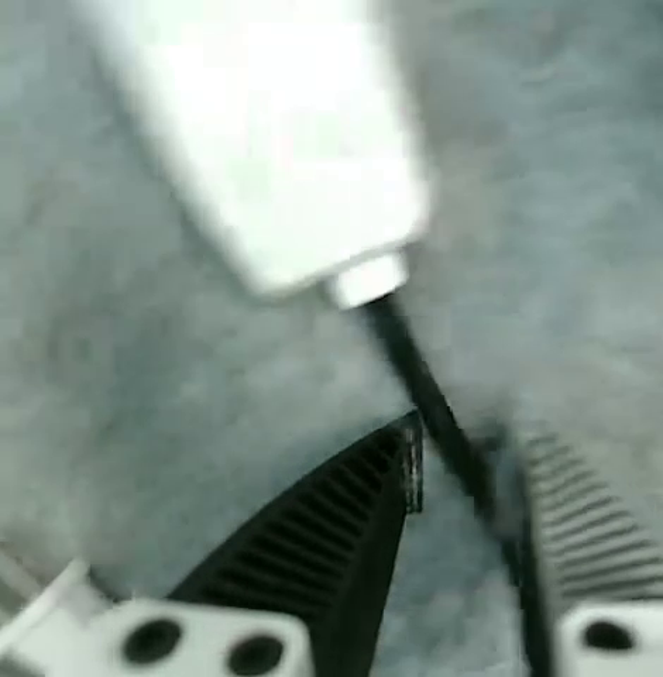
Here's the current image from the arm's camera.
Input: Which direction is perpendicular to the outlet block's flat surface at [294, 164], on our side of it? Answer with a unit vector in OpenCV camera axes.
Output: [-0.17, 0.36, -0.92]
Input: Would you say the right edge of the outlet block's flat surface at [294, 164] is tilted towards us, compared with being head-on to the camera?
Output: Yes.
